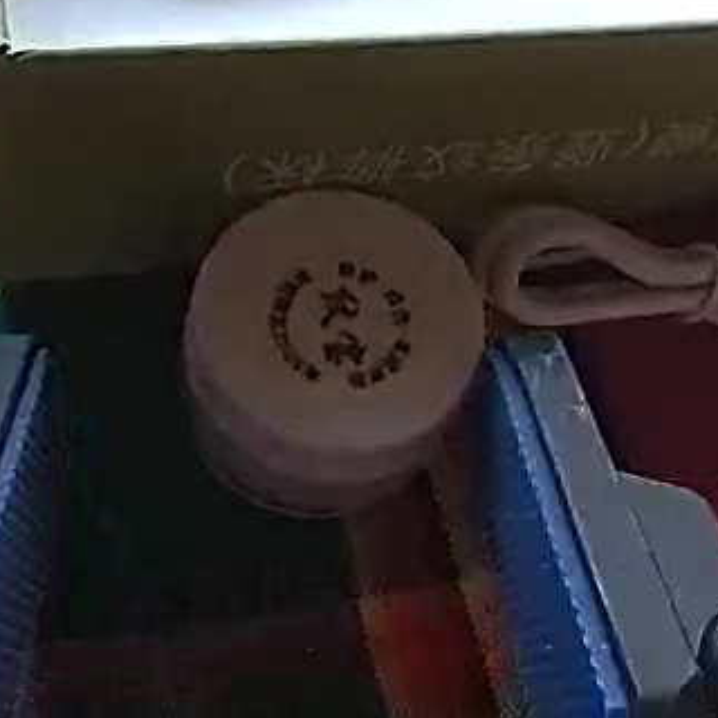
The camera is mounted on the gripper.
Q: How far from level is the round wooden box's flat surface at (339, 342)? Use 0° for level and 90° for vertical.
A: 5 degrees
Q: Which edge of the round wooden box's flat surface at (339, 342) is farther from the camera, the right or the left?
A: right
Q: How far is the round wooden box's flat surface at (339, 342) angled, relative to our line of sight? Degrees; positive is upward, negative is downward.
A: 23
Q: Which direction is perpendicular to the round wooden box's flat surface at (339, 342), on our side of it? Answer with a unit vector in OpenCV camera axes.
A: (0.20, -0.37, -0.91)
